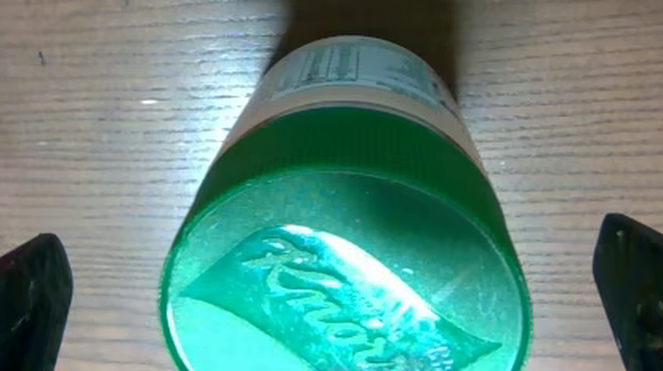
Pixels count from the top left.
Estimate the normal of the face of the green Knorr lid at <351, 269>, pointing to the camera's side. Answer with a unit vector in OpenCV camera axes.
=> x=-0.05, y=0.43, z=-0.90
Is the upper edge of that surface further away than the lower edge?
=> No
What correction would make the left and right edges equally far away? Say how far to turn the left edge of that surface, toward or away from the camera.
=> Turn it toward the camera by 1°
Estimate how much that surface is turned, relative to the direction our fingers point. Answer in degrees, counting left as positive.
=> 4
